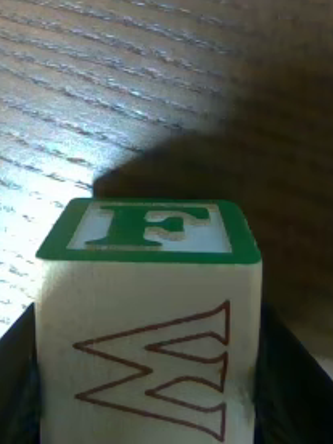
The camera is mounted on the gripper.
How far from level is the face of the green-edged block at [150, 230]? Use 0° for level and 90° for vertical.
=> 87 degrees
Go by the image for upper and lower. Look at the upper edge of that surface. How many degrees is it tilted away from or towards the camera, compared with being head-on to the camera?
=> away by 68 degrees
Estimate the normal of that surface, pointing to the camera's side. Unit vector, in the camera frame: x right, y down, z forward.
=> [0.01, -0.93, -0.36]
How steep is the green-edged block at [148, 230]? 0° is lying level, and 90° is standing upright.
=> 10 degrees
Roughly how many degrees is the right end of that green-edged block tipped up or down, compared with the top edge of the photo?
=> down by 1 degree
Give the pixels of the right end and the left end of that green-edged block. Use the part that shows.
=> [259, 231] and [38, 228]
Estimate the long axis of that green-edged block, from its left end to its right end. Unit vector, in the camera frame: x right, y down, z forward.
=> [1.00, 0.01, 0.01]
